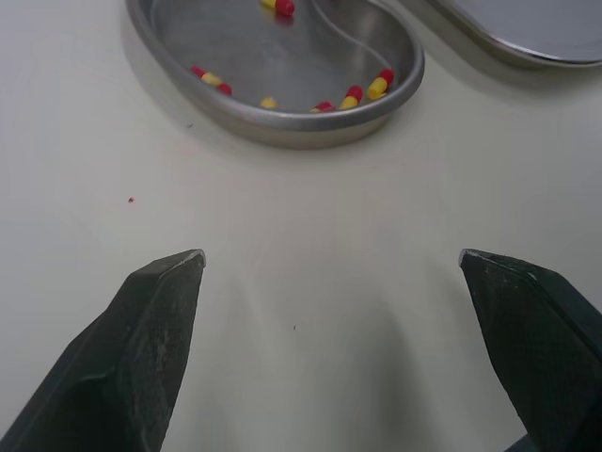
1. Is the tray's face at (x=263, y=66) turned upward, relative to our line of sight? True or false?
True
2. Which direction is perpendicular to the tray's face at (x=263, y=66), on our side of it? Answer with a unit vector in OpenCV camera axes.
x=0.09, y=-0.48, z=-0.87
